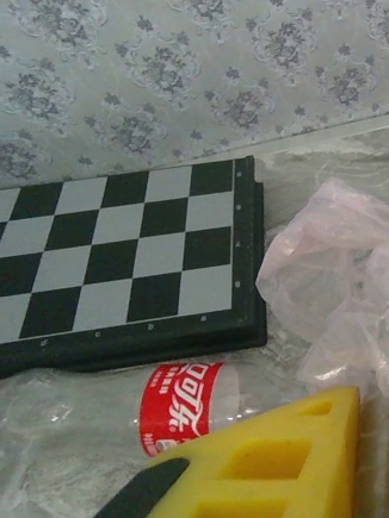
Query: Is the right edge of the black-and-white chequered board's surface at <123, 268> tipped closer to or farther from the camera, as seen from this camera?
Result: closer to the camera
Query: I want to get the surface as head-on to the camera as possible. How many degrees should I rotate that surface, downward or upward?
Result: turn it 34 deg downward
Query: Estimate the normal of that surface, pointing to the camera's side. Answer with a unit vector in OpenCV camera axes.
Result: (-0.33, -0.52, -0.79)
